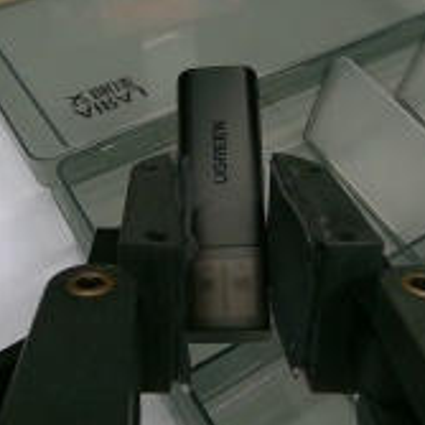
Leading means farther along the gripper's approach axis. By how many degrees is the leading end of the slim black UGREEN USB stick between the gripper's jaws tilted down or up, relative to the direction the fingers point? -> Up by 54°.
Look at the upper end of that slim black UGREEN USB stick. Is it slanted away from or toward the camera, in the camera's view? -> Away from the camera.
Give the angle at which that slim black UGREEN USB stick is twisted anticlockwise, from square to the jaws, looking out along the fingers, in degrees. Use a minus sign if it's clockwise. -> 0
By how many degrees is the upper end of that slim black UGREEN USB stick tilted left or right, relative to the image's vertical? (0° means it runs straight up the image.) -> Left by 1°.
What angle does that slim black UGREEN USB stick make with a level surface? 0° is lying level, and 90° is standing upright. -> 16°.
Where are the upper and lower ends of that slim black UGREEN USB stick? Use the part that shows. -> (221, 68) and (228, 341)
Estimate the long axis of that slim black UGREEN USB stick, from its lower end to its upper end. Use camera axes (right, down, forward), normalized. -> (-0.02, -0.95, 0.30)
